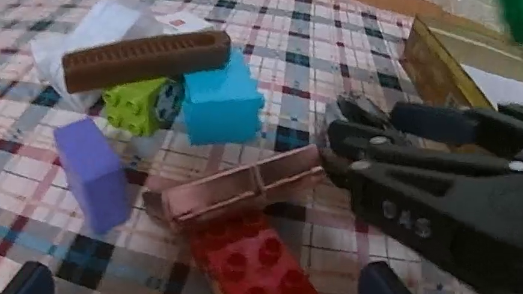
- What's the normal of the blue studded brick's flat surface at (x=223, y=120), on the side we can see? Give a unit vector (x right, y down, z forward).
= x=0.29, y=0.64, z=-0.71
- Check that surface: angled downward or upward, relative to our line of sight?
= down
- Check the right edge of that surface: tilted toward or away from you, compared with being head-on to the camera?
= away
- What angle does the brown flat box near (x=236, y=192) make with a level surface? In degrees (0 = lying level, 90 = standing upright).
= 0 degrees
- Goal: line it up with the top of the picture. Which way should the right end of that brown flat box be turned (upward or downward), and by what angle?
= turn it 19 degrees down
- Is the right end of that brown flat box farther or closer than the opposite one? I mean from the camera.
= farther
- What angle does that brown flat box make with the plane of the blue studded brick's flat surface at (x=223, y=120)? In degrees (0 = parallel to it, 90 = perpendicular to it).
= 15 degrees
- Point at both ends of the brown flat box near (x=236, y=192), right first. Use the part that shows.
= (x=322, y=162) and (x=149, y=220)
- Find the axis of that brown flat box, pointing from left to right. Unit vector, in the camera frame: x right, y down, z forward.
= x=0.84, y=-0.25, z=0.48
